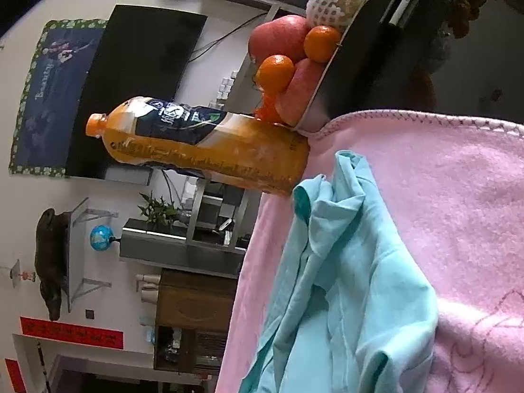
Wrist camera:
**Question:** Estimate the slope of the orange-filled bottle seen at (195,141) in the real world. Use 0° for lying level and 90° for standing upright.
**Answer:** 88°

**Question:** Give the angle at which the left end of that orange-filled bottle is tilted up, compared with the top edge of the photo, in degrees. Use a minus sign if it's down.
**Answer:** 13

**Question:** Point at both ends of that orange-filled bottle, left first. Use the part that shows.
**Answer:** (87,122) and (303,172)

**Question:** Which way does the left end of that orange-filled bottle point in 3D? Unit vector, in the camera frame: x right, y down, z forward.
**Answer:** x=-0.95, y=-0.28, z=-0.15

